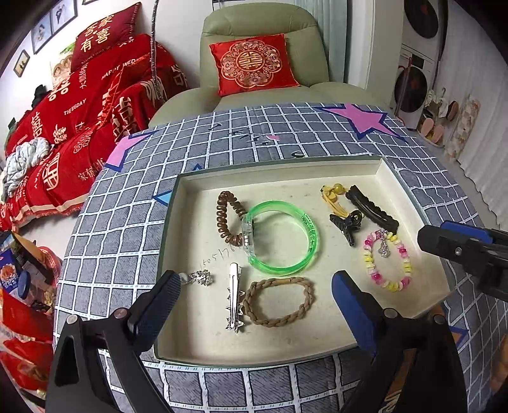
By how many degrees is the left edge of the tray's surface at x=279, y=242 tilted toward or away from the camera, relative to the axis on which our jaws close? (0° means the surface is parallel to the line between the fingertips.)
4 deg away from the camera

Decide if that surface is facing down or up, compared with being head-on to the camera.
Up

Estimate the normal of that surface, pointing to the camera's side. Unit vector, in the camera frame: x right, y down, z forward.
x=-0.07, y=-0.63, z=-0.77

